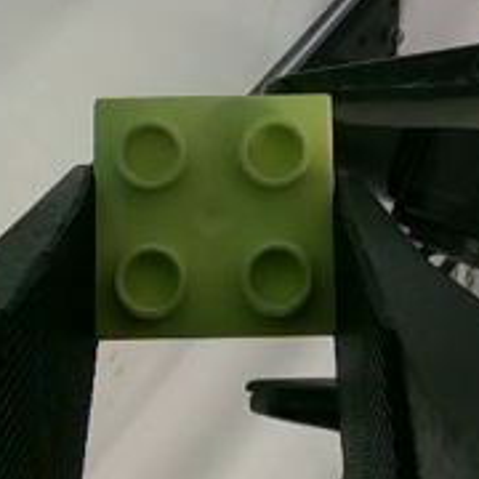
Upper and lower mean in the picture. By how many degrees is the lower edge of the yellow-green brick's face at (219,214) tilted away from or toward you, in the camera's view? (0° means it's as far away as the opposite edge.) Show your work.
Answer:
Normal (right, down, forward): [0.05, 0.02, -1.00]
Result: 0°
